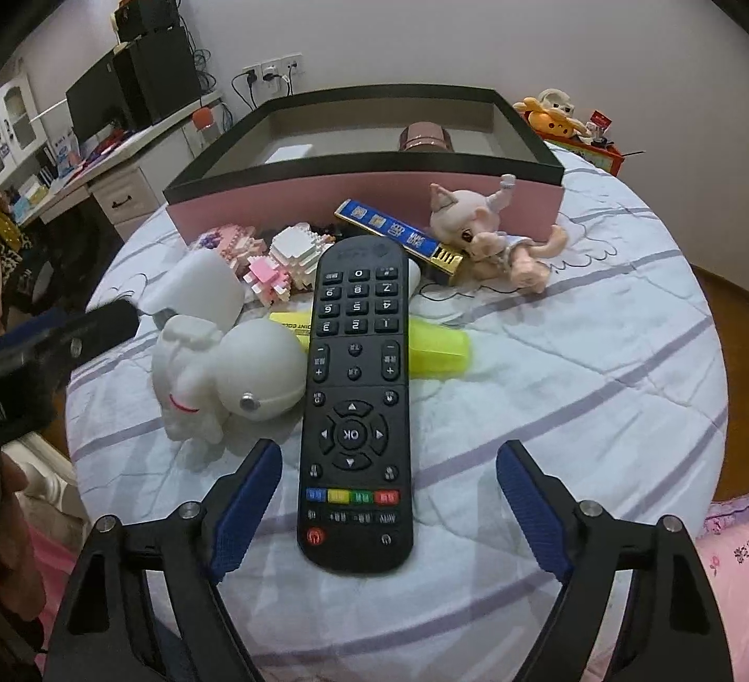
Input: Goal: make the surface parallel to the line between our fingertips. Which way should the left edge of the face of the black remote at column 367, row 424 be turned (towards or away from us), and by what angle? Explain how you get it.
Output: Normal (right, down, forward): [-0.15, -0.42, -0.90]
Line between the fingertips: [1.00, 0.00, -0.04]
Result: Turn it towards us by 7 deg
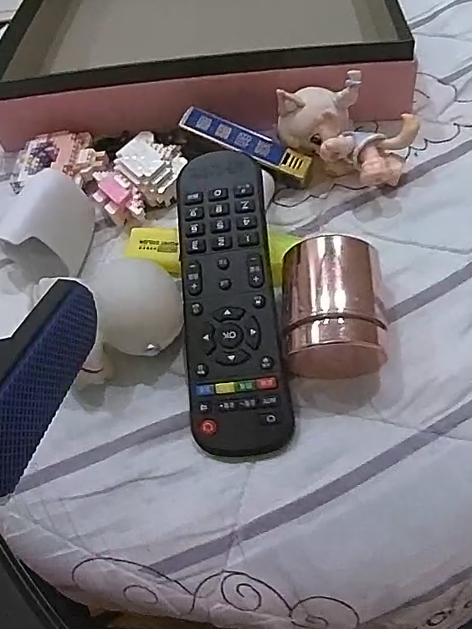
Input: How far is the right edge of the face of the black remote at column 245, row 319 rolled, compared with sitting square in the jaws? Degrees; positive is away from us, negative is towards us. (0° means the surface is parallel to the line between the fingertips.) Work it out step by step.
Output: Normal (right, down, forward): [-0.17, -0.25, -0.95]
Line between the fingertips: [0.99, 0.03, -0.13]
Result: -3
